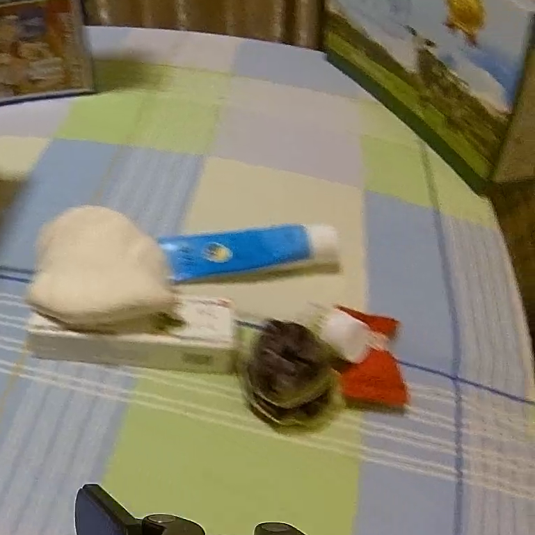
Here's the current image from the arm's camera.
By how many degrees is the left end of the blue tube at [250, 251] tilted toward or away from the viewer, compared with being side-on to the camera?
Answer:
3 degrees toward
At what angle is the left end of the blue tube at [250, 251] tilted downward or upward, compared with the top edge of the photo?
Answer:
8 degrees down
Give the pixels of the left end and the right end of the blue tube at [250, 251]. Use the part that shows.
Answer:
[162, 264] and [337, 240]
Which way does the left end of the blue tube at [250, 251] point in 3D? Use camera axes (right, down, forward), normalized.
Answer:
[-0.99, 0.14, -0.08]
